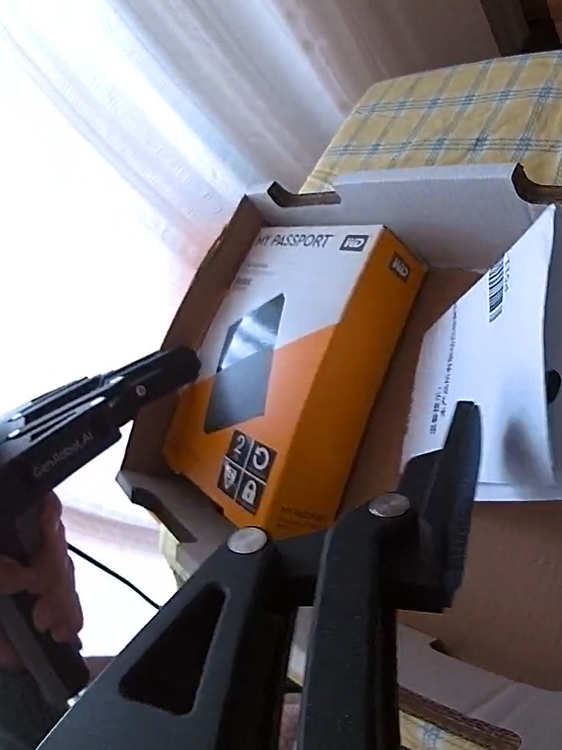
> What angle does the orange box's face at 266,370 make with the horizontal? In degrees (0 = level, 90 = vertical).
2 degrees
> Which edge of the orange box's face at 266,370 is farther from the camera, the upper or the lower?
Upper
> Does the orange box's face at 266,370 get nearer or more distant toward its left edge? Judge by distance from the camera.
More distant
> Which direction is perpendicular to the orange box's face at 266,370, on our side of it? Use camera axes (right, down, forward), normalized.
[-0.69, -0.37, -0.62]
